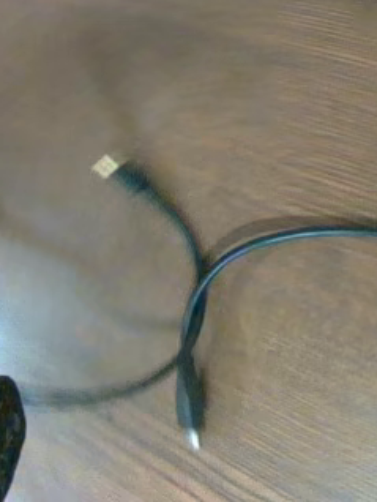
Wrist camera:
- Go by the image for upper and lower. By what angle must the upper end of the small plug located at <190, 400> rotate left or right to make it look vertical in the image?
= turn it right by 5°
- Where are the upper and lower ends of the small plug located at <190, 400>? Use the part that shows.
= <185, 352> and <194, 450>
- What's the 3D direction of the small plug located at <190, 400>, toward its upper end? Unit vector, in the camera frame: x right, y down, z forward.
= x=-0.10, y=-0.99, z=0.09
